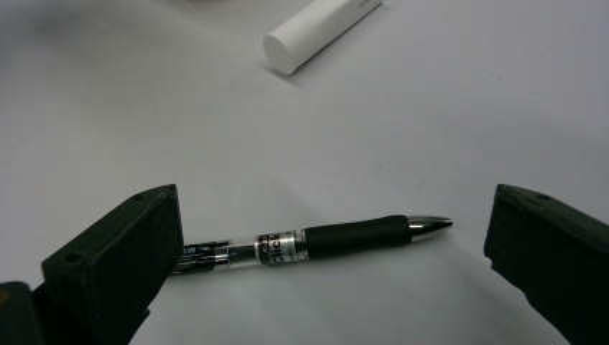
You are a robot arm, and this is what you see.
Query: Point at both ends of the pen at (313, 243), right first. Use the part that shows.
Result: (452, 222) and (174, 263)
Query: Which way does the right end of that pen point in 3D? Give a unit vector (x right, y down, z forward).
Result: x=0.98, y=-0.16, z=-0.08
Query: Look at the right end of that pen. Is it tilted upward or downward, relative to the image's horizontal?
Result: up
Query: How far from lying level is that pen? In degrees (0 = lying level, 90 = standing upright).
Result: 0 degrees
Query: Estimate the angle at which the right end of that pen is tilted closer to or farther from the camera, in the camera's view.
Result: 6 degrees closer
